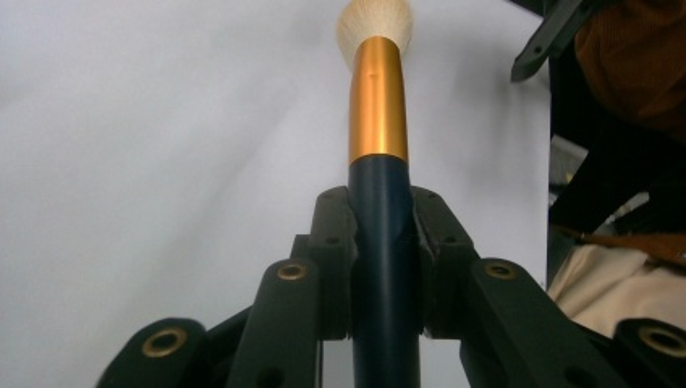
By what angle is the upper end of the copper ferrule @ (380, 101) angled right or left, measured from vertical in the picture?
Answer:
3 deg left
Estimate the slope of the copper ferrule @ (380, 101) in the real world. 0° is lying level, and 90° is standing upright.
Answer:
9 deg
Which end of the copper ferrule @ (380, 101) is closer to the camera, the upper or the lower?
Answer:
lower
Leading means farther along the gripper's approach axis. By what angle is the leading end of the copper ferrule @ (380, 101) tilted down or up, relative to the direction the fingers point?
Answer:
45 deg up
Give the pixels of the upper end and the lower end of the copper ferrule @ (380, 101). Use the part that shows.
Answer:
(376, 36) and (384, 162)
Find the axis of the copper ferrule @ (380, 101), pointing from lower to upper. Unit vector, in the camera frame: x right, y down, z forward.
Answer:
x=0.01, y=-0.89, z=0.46
